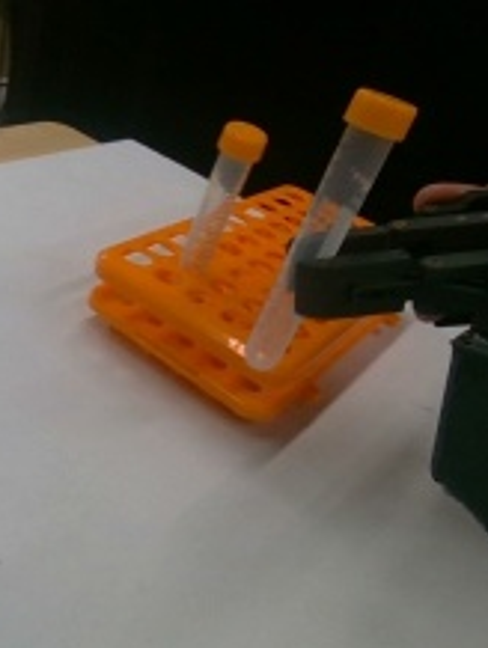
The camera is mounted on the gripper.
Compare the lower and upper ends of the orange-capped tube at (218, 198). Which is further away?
the lower end
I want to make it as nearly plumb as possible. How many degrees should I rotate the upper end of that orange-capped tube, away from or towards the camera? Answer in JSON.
{"turn": "away", "degrees": 7}
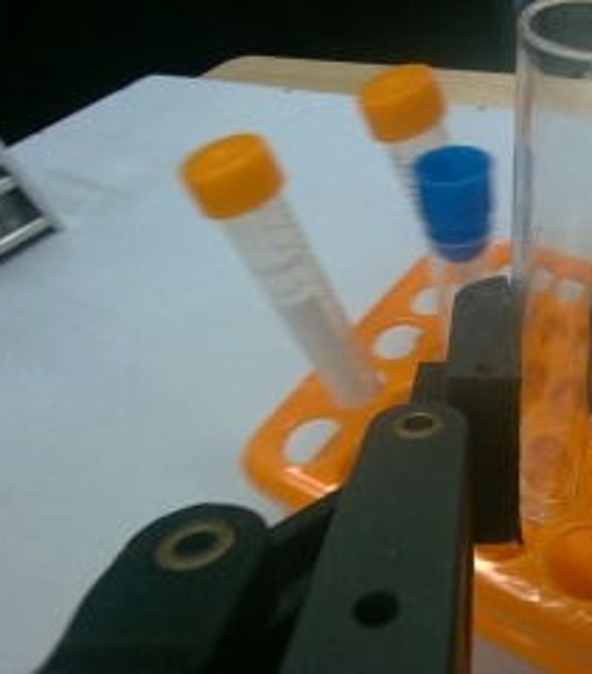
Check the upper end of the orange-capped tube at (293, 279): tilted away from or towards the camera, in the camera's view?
towards
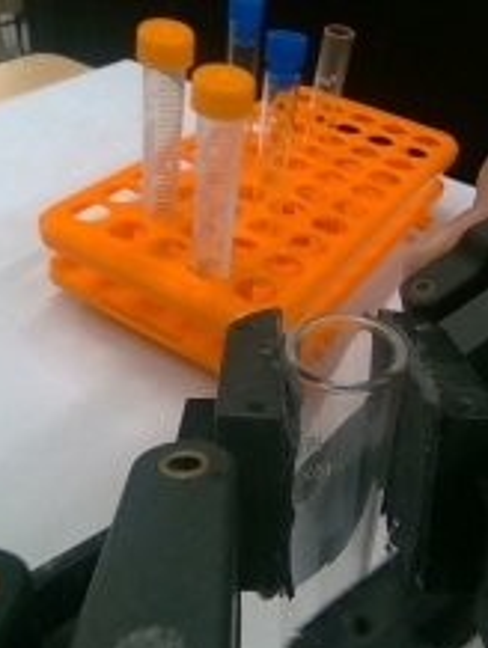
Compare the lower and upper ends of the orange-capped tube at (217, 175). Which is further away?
the lower end
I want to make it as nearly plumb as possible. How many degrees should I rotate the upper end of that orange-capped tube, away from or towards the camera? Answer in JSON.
{"turn": "away", "degrees": 4}
